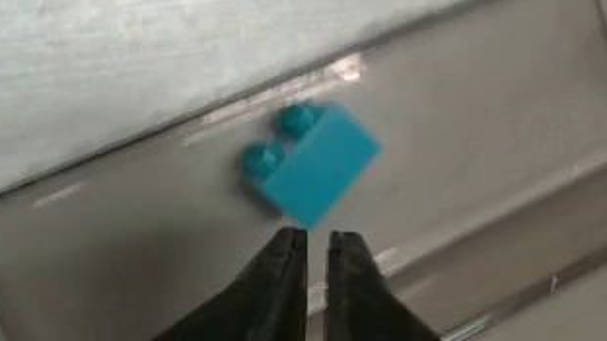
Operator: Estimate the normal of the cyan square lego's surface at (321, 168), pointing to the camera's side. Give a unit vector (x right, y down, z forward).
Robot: x=0.21, y=0.06, z=-0.98
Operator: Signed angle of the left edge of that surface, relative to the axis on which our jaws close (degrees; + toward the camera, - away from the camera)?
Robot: 16
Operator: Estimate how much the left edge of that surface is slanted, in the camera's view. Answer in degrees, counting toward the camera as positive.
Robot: 13
